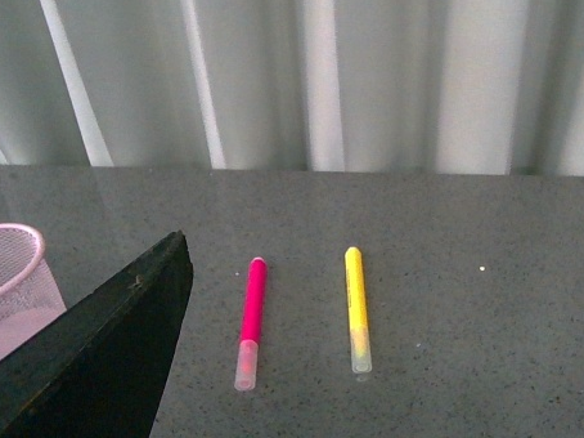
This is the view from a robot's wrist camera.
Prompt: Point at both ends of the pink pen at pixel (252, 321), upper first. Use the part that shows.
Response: (259, 258) and (244, 391)

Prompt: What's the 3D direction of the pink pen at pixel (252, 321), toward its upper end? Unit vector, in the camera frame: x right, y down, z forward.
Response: [0.03, -0.67, 0.74]

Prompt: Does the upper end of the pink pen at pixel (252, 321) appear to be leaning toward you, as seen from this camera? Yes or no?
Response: No.

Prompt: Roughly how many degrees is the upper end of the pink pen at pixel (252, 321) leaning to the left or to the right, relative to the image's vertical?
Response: 6° right.

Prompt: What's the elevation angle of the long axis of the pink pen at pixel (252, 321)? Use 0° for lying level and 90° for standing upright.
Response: 4°.

